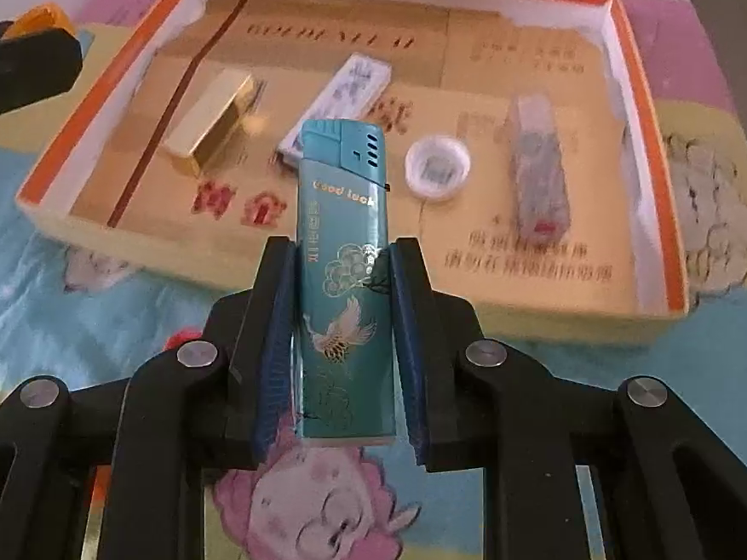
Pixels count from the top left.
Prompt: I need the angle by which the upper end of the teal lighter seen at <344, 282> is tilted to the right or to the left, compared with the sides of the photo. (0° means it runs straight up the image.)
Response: left by 1°

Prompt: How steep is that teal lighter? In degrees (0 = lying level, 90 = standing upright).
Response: 11°

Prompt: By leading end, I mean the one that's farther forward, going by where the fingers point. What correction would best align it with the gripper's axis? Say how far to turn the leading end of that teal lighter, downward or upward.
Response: turn it down by 42°

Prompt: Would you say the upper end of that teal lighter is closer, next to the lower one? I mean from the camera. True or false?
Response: false

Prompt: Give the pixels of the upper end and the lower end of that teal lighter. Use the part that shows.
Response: <342, 120> and <346, 442>

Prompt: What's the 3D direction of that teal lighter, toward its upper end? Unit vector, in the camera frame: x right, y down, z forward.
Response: (-0.03, -0.96, 0.27)

